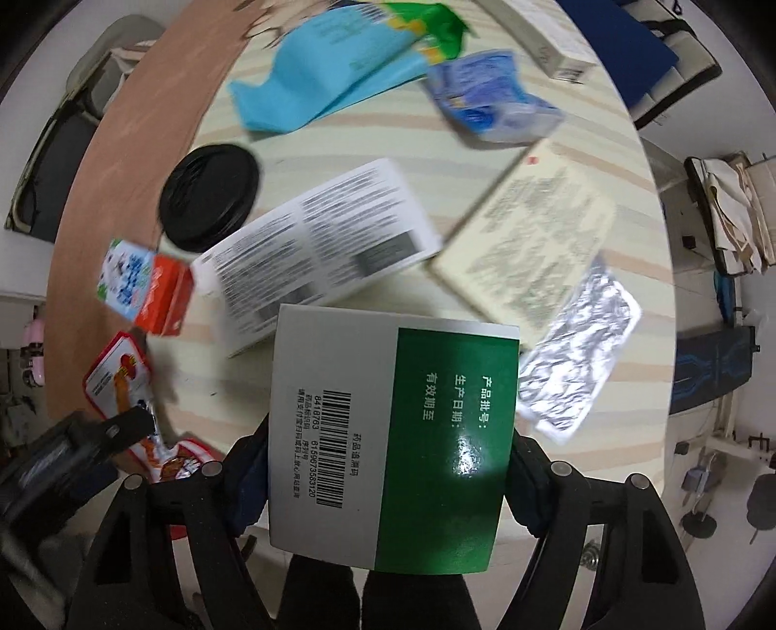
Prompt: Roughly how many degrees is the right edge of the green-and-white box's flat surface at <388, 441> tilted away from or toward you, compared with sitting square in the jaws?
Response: 2° toward me

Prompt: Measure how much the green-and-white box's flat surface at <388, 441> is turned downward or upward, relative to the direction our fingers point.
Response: 25° upward

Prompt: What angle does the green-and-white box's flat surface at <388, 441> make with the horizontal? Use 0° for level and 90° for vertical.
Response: 8°

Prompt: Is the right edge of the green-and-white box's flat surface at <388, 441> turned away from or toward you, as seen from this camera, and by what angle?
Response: 2° toward me

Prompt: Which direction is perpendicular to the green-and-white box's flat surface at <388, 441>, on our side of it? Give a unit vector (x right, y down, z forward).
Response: (-0.03, -0.23, -0.97)

